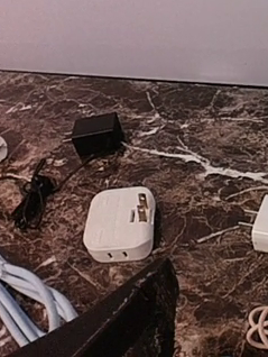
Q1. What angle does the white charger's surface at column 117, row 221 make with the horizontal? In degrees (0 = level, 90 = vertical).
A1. 1 degree.

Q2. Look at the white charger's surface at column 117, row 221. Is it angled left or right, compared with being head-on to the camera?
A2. Left.

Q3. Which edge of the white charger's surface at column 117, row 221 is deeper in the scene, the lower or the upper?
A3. Upper.

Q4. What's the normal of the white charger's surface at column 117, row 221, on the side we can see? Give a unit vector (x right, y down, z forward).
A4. x=-0.30, y=-0.71, z=-0.64

